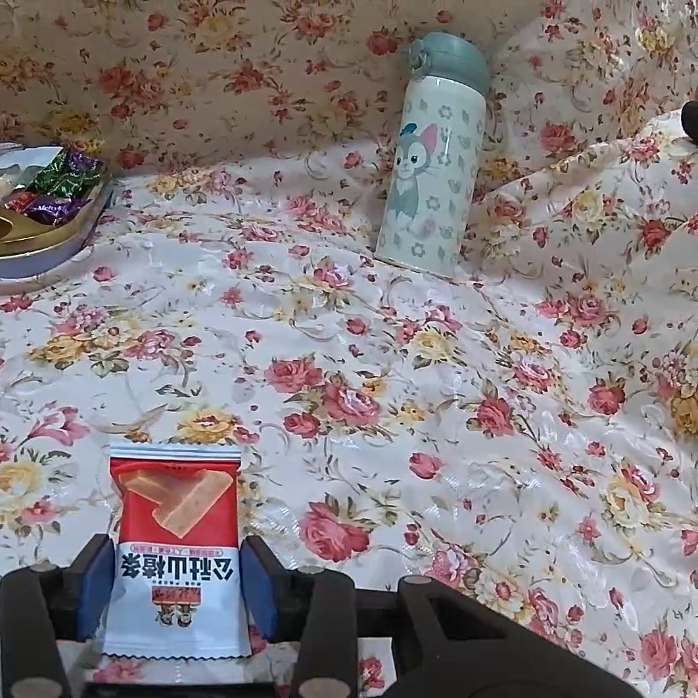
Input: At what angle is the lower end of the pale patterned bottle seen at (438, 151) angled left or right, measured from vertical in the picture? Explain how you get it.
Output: Ends: lower (415, 269); upper (452, 34)
Result: 9° left
